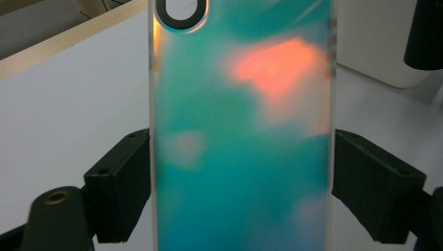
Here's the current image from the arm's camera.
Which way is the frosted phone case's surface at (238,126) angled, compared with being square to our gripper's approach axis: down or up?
Up
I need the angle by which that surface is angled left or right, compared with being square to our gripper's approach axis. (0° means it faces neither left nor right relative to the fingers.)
1 deg left
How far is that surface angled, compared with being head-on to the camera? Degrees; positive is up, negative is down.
-2
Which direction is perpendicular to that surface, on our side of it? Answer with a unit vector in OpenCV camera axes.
x=-0.02, y=0.04, z=-1.00
